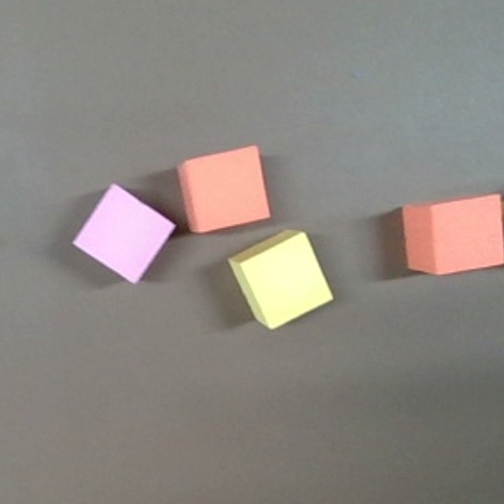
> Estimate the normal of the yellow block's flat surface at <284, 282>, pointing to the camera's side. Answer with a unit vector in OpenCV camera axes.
[0.20, 0.04, -0.98]
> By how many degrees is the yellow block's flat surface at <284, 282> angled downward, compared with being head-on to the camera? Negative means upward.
5
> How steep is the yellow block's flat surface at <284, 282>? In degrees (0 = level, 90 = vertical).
0 deg.
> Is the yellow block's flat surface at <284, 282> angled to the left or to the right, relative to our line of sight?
Right.
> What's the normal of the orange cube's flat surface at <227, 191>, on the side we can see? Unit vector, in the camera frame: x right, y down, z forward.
[0.20, 0.04, -0.98]
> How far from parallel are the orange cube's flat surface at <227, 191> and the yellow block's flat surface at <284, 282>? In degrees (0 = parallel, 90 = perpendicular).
0 deg.
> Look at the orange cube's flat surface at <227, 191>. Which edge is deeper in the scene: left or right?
Right.
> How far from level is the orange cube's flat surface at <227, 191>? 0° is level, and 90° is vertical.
0 deg.
